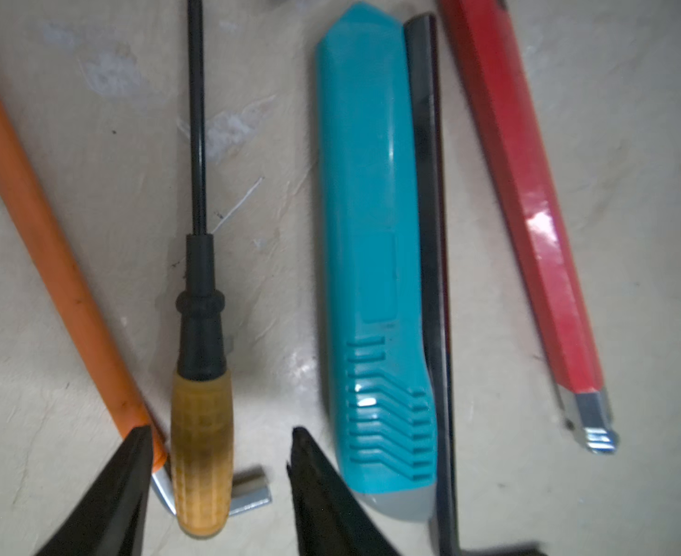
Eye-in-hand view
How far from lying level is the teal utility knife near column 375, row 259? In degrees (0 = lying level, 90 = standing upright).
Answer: 3°
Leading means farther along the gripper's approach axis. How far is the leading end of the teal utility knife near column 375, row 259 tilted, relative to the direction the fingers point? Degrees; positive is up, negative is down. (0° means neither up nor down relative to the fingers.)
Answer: 74
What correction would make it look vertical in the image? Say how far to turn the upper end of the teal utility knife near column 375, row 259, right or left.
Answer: turn it 3° right
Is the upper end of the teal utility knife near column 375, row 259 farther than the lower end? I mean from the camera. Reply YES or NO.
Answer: NO
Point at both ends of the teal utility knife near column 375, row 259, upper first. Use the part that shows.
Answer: column 362, row 1 and column 388, row 515
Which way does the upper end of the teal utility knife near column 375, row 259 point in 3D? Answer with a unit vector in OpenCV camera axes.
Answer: x=-0.06, y=-0.97, z=-0.24
